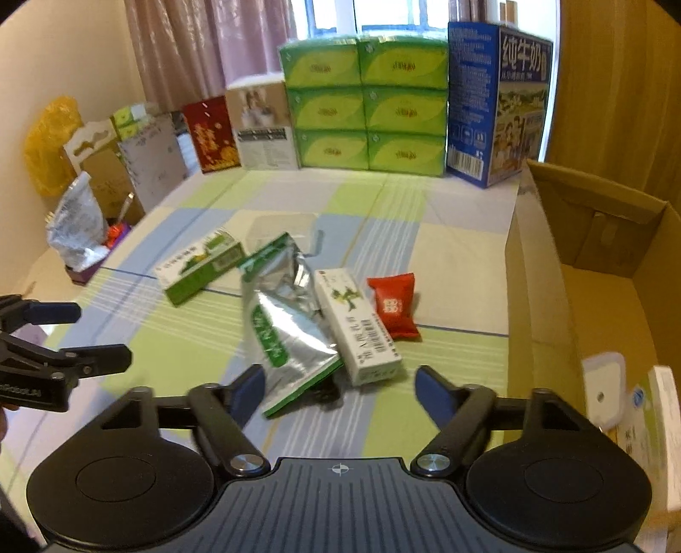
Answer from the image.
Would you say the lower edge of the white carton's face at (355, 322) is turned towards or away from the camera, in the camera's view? Towards
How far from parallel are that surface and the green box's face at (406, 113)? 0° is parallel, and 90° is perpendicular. 78 degrees
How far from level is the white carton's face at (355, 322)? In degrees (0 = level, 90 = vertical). 14 degrees
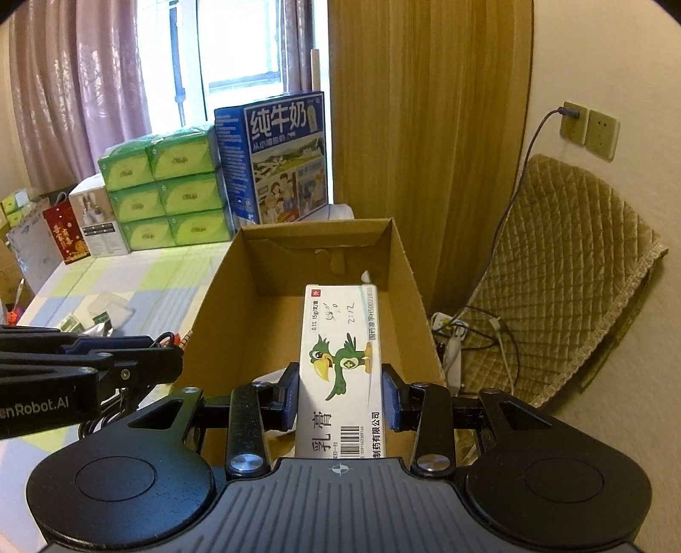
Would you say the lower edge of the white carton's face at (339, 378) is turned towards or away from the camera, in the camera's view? Towards
